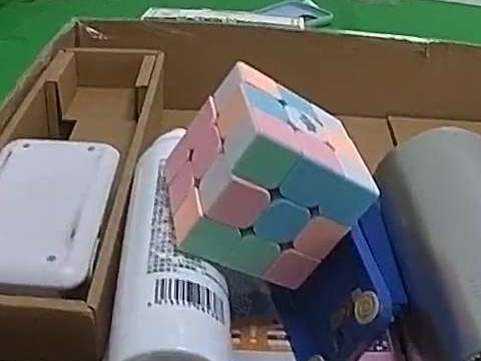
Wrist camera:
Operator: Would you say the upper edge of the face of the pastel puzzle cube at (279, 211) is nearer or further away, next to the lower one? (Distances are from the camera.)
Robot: nearer
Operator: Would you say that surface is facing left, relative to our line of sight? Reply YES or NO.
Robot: NO
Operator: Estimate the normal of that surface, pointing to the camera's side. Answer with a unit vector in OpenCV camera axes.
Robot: [0.15, 0.54, -0.83]
